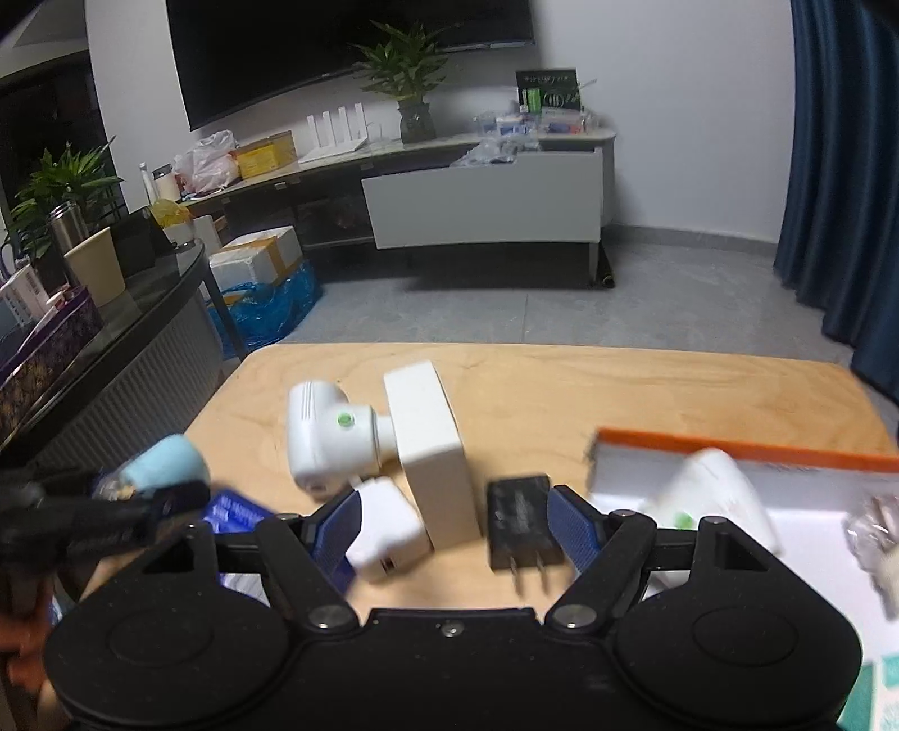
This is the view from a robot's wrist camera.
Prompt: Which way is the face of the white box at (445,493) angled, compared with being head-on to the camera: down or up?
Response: down

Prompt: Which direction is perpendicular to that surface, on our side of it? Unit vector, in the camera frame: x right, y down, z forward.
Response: (0.22, 0.55, -0.81)

